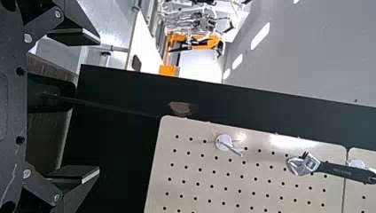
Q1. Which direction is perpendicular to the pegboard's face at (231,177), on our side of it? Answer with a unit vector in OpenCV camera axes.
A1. [0.01, -0.09, -1.00]

